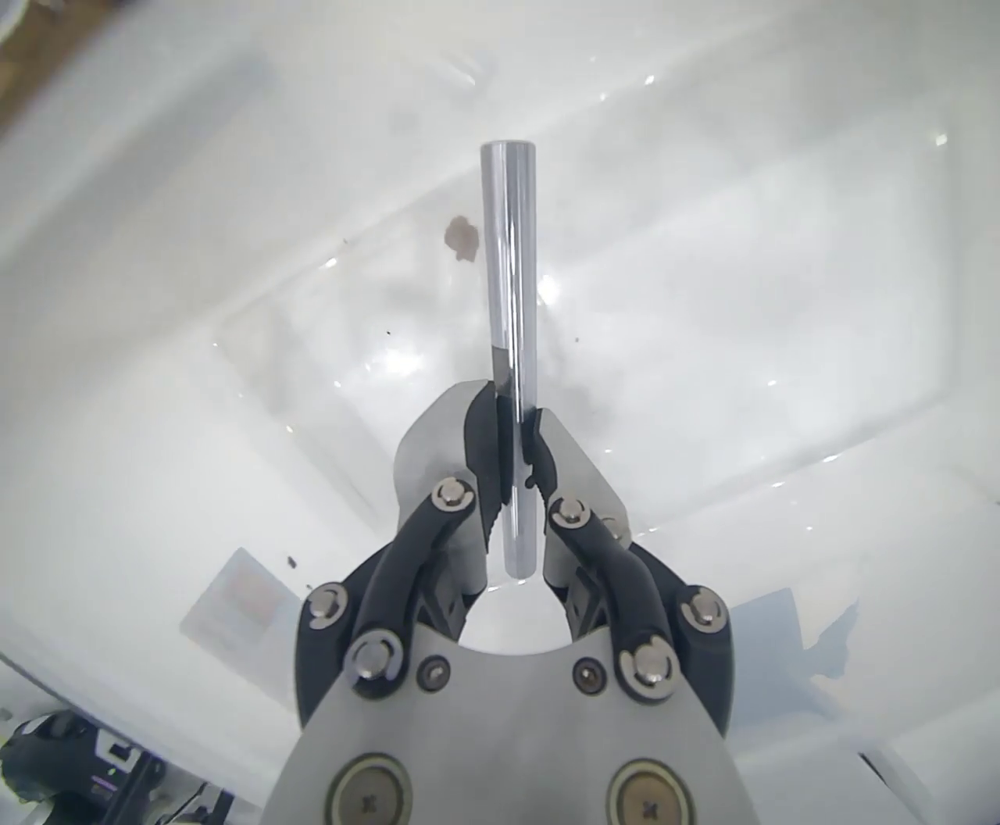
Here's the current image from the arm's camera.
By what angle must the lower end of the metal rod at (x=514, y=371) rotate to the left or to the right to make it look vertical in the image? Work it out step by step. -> Ends: lower (x=517, y=579); upper (x=510, y=141)
Result: Turn it to the left by 1 deg
